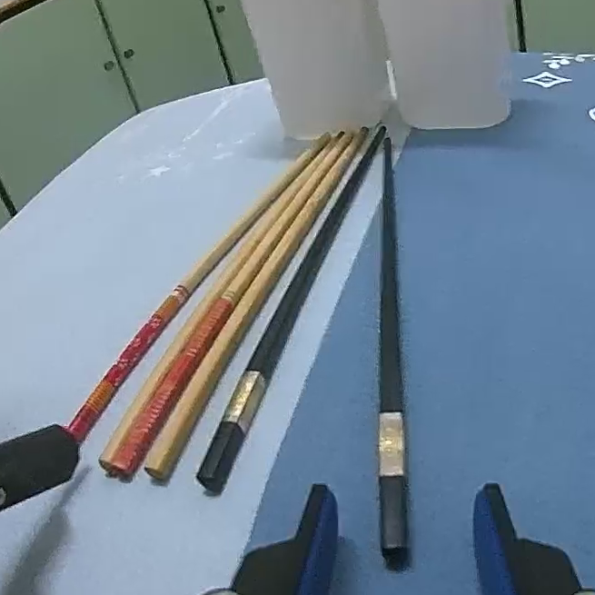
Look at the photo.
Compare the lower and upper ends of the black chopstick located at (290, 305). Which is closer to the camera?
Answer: the lower end
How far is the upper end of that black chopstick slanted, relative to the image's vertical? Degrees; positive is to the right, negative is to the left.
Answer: 26
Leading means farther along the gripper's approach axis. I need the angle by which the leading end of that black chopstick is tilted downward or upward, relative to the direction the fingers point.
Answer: 32 degrees upward
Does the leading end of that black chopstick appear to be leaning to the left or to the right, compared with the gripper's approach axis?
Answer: to the right
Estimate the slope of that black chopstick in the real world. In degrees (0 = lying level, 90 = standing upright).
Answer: 1 degree
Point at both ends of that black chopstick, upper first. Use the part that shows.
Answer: (385, 125) and (206, 490)
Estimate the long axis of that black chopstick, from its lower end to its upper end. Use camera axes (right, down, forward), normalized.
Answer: x=0.30, y=-0.63, z=0.72
